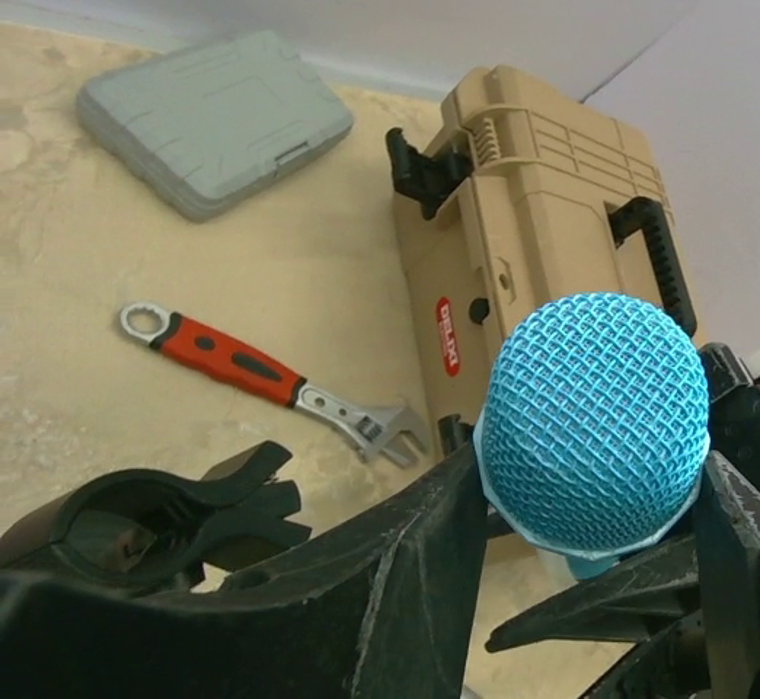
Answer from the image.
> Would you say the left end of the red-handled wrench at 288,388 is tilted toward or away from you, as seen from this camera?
toward
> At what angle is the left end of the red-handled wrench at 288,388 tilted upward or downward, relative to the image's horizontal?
25° up
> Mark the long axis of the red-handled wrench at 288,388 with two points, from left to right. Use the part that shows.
122,309 and 426,454
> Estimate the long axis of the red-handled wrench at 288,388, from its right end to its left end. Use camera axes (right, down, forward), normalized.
x=-0.84, y=-0.49, z=-0.24
